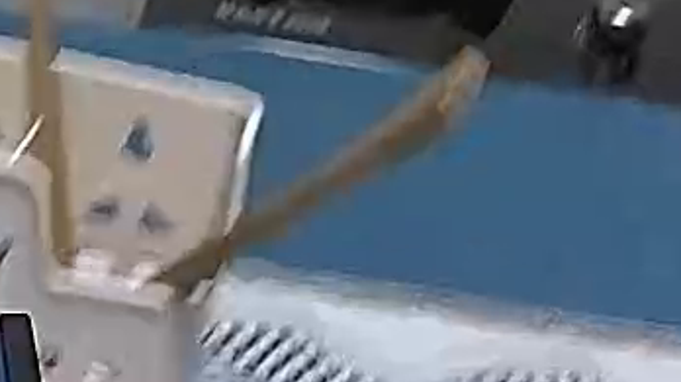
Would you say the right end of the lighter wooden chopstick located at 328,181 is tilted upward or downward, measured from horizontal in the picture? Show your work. Ends: right 493,69; left 159,288
Result: upward
